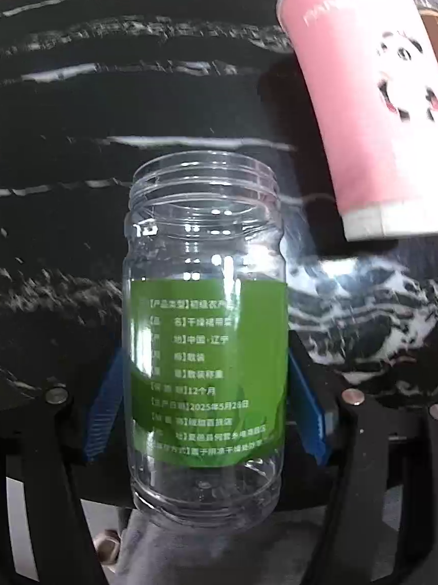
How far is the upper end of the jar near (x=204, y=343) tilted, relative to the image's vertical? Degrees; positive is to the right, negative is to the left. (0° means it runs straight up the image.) 0
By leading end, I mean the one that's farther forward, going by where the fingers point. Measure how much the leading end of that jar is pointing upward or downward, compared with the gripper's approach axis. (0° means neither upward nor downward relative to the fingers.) Up by 64 degrees.
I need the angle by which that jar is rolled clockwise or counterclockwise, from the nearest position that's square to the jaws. 0 degrees.
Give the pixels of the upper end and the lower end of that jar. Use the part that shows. (x=205, y=151) and (x=203, y=531)
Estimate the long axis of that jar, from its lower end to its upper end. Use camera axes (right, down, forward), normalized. x=0.00, y=-1.00, z=0.04
